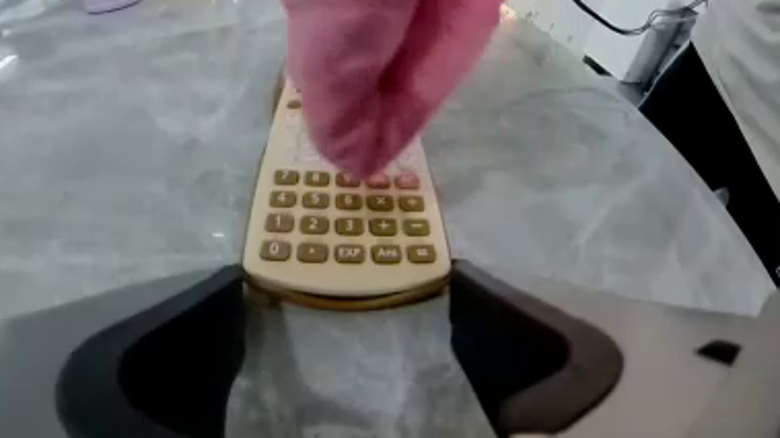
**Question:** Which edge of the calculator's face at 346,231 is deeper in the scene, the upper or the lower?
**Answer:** Upper.

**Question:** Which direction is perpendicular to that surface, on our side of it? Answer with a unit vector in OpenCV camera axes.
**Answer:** x=0.19, y=-0.53, z=-0.82

